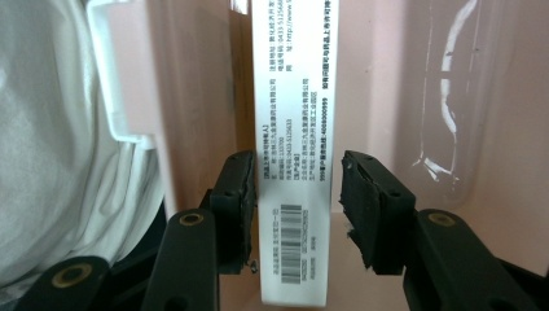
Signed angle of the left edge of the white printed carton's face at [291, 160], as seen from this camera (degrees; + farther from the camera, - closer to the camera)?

4

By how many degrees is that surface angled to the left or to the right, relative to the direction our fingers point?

7 degrees left

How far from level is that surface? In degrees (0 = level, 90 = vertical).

2 degrees

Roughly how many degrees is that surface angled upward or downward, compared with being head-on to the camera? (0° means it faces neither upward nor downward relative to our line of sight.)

16 degrees down

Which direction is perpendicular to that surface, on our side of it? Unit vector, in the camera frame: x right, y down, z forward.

(-0.12, 0.27, -0.96)

